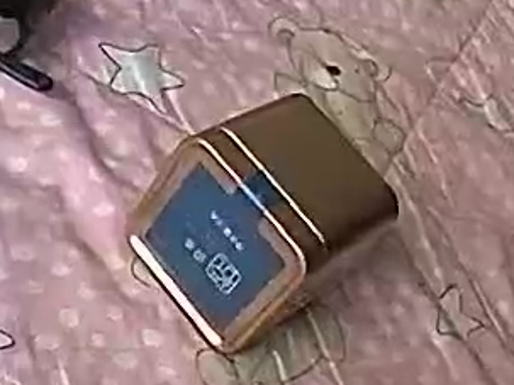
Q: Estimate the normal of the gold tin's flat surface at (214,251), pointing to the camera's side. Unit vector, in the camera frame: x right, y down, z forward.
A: [-0.50, 0.28, -0.82]
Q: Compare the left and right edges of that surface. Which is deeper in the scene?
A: the left edge
